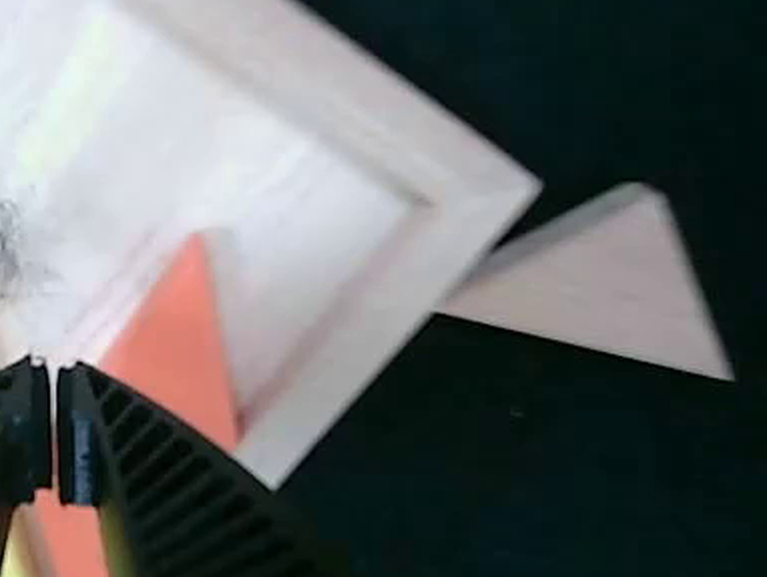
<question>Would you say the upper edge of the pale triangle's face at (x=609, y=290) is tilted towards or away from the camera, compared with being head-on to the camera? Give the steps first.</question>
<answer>Normal (right, down, forward): [0.26, 0.42, -0.87]
Result: towards the camera</answer>
